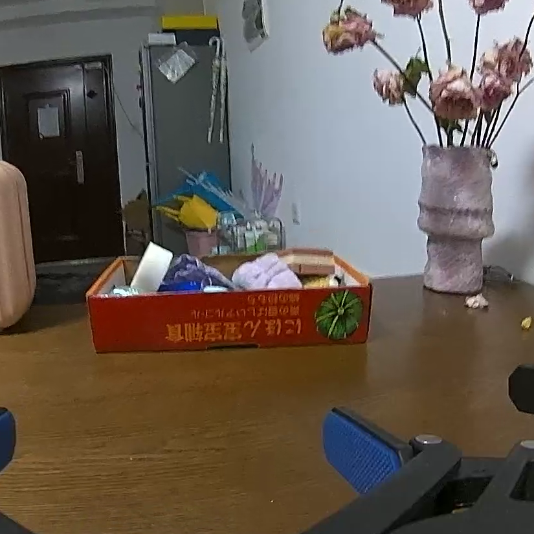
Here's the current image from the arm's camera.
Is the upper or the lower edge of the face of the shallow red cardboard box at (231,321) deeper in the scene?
The lower edge

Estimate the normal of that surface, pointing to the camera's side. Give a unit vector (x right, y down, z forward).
(0.13, 0.25, -0.96)

